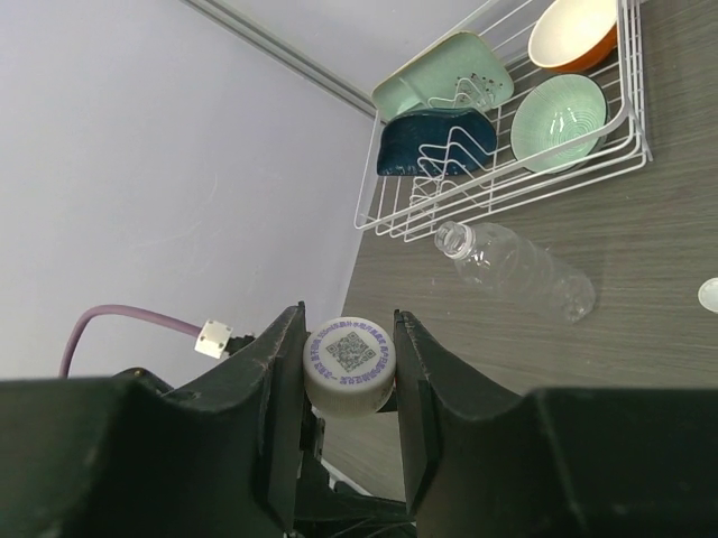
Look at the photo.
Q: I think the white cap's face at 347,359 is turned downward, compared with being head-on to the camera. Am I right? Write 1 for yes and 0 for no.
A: 0
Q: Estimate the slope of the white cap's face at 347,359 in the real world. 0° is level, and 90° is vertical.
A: 57°
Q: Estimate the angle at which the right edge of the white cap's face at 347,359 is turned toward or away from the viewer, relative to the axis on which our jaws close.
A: away by 2°
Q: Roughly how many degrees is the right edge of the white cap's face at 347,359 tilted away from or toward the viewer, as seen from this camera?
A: away by 2°
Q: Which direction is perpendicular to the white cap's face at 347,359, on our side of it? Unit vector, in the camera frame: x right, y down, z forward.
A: x=0.04, y=-0.76, z=-0.65
